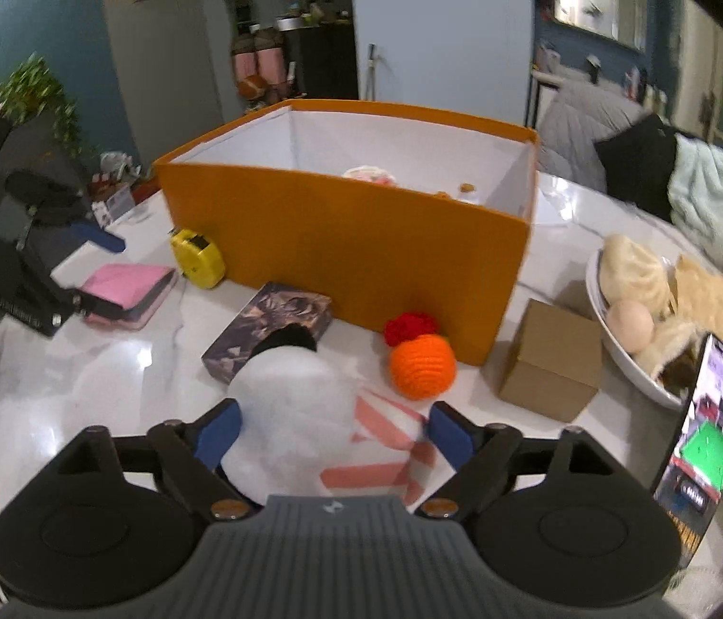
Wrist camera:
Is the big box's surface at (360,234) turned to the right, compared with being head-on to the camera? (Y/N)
N
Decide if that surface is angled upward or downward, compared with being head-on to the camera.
downward
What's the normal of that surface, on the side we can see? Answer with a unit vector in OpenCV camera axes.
(-0.43, 0.64, -0.64)
